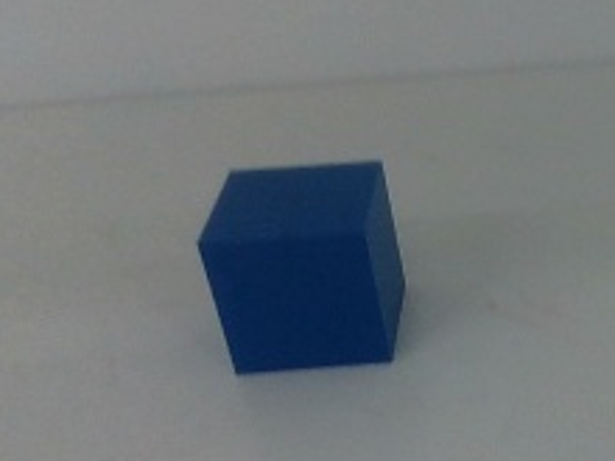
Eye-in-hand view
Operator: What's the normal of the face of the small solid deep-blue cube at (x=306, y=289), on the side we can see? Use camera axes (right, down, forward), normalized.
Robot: [-0.14, 0.50, -0.85]
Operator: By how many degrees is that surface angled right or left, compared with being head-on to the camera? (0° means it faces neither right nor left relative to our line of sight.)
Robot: 9° left
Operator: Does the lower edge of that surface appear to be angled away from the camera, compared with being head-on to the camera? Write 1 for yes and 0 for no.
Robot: 1
